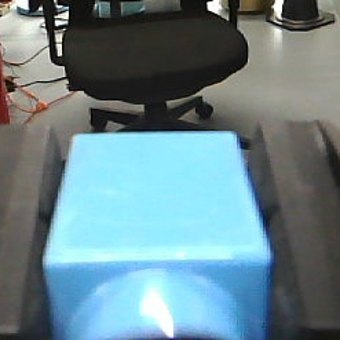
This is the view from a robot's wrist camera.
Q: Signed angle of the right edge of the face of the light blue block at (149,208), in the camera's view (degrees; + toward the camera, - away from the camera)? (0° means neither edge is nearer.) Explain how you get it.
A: Normal (right, down, forward): [0.00, -0.83, -0.55]
Result: 1
